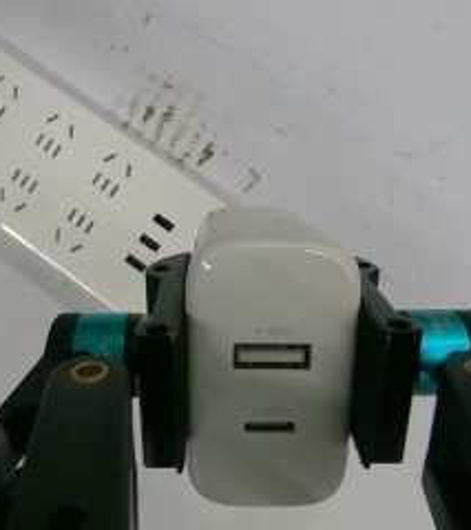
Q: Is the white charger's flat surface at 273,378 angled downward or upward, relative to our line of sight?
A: Downward.
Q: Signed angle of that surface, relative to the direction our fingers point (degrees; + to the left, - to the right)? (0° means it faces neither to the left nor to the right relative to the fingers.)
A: 0
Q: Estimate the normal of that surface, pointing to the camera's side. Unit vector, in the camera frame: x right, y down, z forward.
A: (0.06, 0.24, -0.97)
